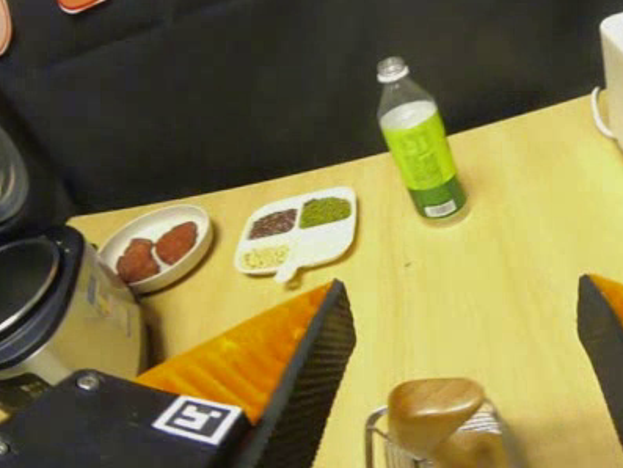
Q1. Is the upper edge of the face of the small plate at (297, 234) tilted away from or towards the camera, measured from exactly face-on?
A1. away

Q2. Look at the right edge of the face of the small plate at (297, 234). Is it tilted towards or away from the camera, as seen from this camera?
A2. towards

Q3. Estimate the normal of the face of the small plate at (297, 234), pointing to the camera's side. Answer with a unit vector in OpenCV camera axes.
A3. (-0.41, -0.73, -0.54)

